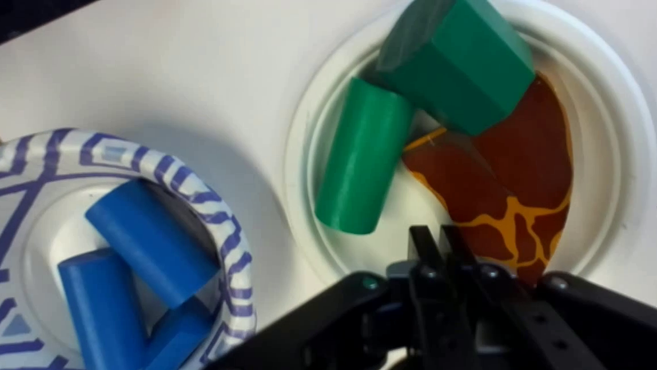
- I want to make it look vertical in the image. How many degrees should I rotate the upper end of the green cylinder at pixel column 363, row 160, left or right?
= Turn it left by 18°
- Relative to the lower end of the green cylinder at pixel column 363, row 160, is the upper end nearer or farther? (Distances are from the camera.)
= Nearer
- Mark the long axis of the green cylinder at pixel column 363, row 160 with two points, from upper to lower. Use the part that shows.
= column 387, row 87 and column 341, row 230
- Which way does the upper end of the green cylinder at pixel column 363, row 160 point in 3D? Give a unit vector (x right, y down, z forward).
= (0.27, -0.91, -0.31)
